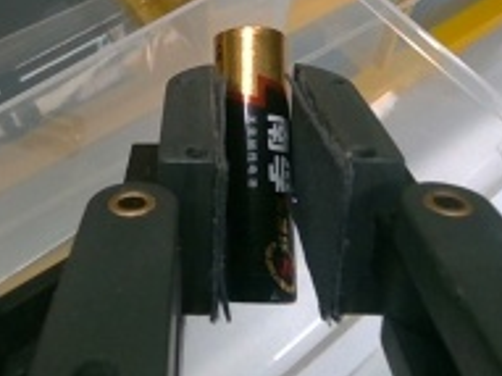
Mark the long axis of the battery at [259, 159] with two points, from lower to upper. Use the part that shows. [263, 301] and [255, 26]
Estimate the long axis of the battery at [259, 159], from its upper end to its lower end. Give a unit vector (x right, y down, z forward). [0.01, 0.98, -0.19]
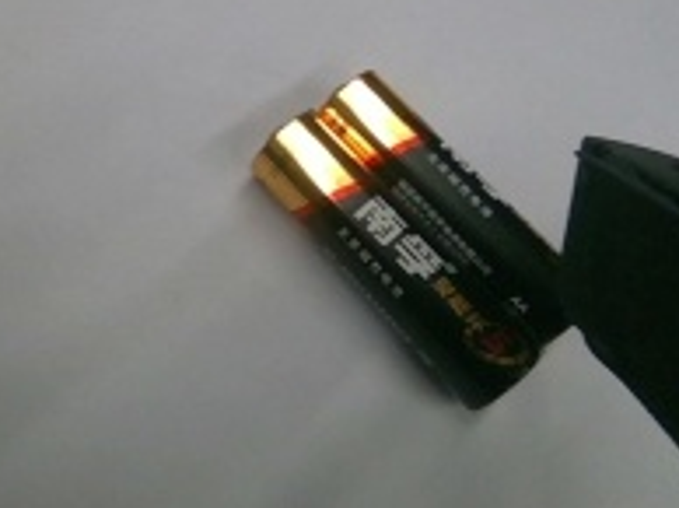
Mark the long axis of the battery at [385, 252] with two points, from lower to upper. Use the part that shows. [511, 385] and [273, 135]
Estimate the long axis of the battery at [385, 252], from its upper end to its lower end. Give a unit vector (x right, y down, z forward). [0.67, 0.74, -0.06]
